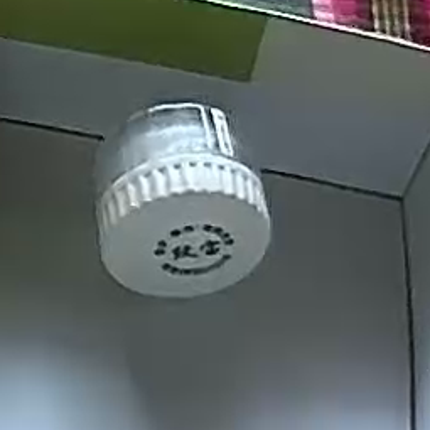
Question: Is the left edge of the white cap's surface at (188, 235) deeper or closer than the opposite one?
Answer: Closer.

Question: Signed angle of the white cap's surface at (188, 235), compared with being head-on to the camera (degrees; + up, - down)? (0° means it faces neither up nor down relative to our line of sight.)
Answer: -49

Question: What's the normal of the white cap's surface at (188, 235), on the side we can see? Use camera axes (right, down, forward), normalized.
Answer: x=0.15, y=0.74, z=-0.66

